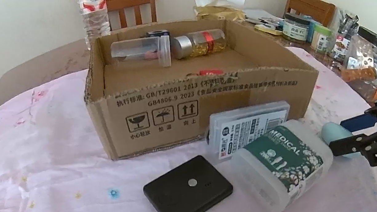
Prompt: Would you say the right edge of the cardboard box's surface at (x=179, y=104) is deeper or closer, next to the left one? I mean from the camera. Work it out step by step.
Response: Normal (right, down, forward): (0.32, 0.53, -0.78)
Result: Deeper.

